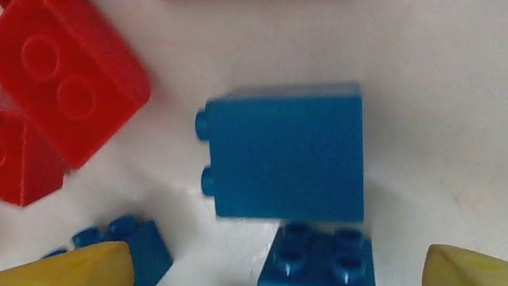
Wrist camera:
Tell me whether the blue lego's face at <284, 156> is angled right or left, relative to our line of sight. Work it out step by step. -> Normal (right, down, forward): x=-0.25, y=0.23, z=-0.94
Result: left
